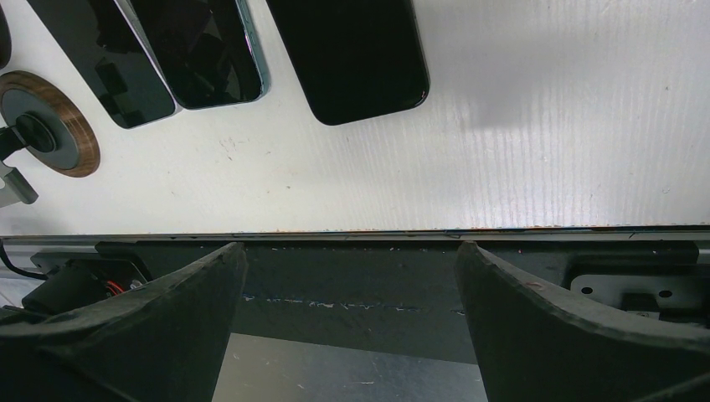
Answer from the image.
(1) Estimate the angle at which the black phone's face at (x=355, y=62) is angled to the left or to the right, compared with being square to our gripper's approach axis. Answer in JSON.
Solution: {"direction": "left", "degrees": 19}
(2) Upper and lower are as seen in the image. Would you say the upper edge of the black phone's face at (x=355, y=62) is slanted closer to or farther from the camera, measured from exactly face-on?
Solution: closer
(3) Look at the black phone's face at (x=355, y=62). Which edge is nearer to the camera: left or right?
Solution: right
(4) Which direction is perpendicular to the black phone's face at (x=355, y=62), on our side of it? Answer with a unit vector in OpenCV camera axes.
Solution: [-0.32, 0.55, -0.77]
